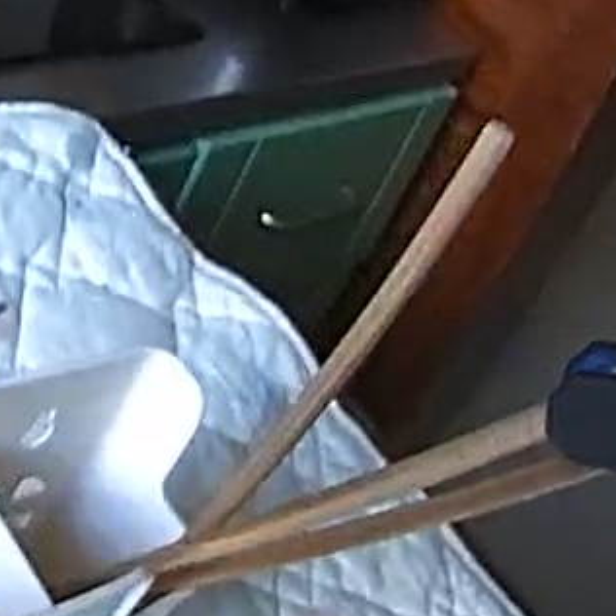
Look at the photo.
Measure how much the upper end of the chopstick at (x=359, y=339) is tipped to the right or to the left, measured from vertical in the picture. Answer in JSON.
{"direction": "right", "degrees": 37}
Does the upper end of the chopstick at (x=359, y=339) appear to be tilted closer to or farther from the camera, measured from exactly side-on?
closer
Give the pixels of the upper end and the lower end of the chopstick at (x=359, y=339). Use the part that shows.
(x=508, y=125) and (x=193, y=540)
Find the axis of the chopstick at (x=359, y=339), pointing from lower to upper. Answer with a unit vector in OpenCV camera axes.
[0.53, -0.70, -0.48]
